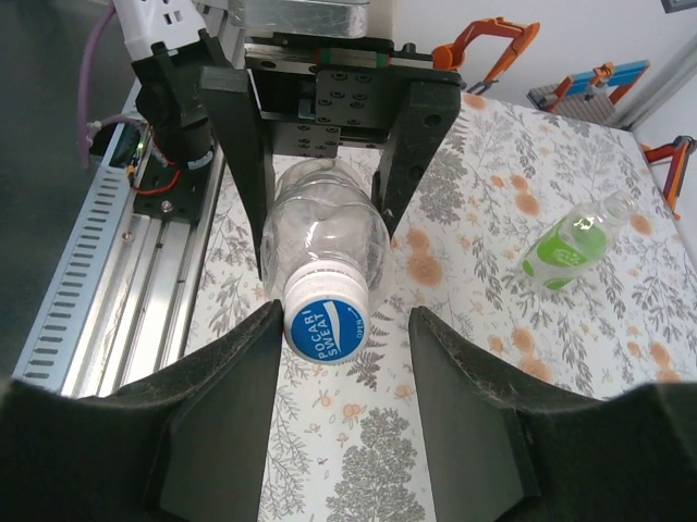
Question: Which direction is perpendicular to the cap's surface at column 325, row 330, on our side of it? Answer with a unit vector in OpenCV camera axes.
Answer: x=0.08, y=0.38, z=-0.92

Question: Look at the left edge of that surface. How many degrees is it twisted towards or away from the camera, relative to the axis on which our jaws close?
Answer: 5 deg towards the camera

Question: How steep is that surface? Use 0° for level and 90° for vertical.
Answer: 53 deg

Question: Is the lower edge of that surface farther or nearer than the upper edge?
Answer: Farther

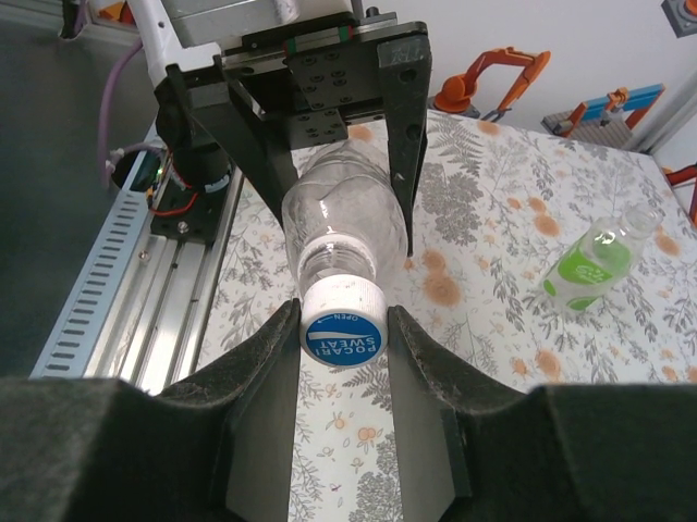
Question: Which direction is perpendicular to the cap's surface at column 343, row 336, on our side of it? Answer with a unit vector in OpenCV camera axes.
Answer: x=0.01, y=0.50, z=-0.86

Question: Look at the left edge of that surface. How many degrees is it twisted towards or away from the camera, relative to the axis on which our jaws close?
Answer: 1 deg towards the camera

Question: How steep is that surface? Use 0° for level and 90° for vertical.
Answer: 66 deg

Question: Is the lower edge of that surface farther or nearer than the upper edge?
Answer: Farther

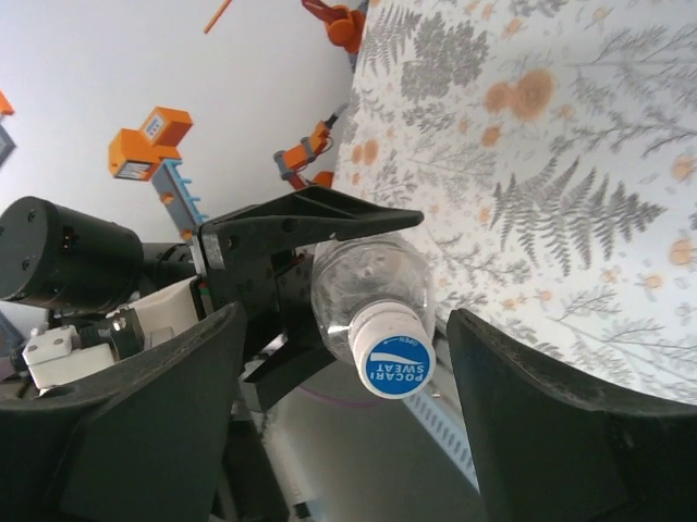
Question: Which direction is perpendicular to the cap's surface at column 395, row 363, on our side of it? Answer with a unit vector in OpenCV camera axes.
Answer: x=0.08, y=0.27, z=-0.96

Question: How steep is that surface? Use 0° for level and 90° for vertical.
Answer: 67 deg

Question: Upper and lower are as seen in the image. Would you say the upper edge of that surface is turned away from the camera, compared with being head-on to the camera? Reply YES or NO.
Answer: NO

